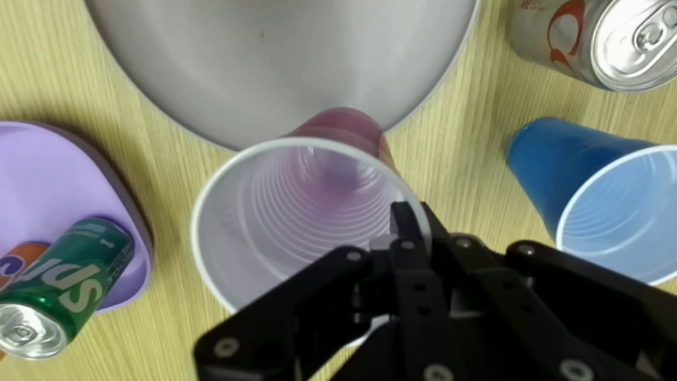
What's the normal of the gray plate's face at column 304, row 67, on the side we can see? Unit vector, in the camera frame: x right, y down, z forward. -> x=-0.03, y=0.42, z=-0.91
